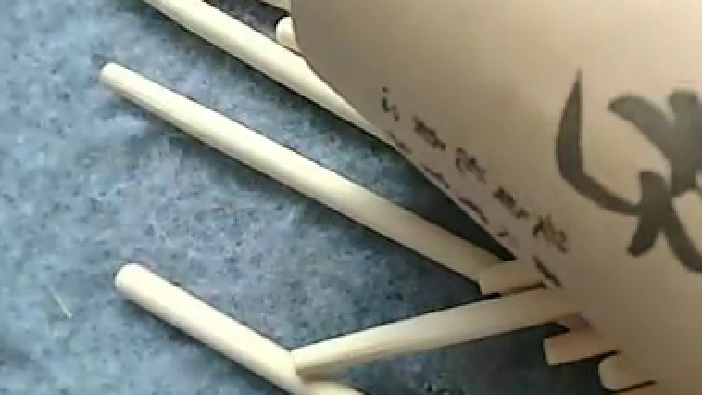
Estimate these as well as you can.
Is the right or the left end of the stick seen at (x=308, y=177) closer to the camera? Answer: Right
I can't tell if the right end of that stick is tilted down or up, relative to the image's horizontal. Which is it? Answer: Down
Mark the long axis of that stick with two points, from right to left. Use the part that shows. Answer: (x=489, y=270) and (x=101, y=72)
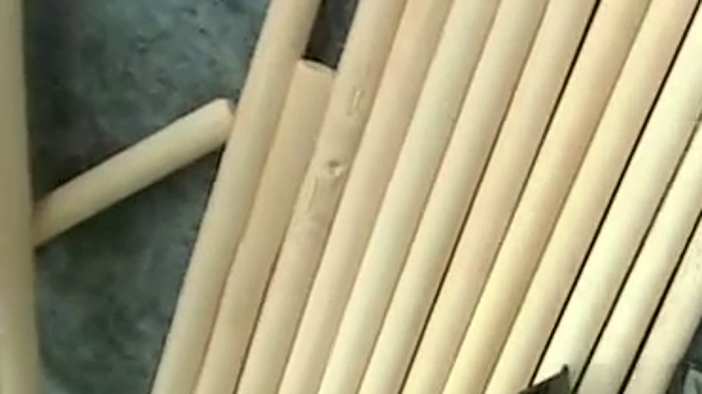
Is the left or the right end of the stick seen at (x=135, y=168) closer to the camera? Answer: Right
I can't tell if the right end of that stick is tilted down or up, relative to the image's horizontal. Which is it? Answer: Up
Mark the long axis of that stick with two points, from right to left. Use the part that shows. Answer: (x=236, y=112) and (x=25, y=229)
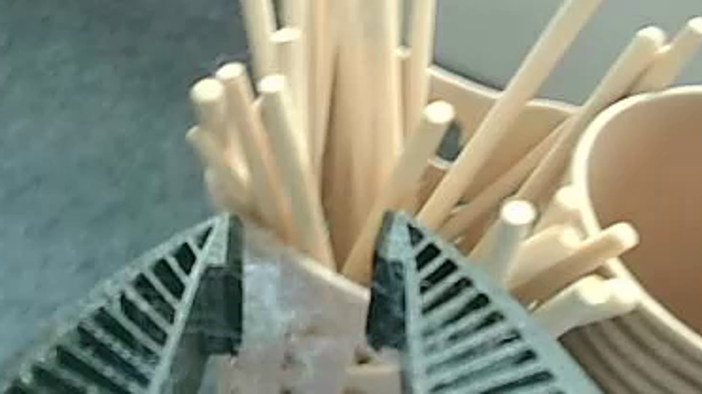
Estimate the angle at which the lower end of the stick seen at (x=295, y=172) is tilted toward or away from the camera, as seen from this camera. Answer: 43° away
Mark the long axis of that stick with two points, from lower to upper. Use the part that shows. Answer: (x=323, y=271) and (x=267, y=77)
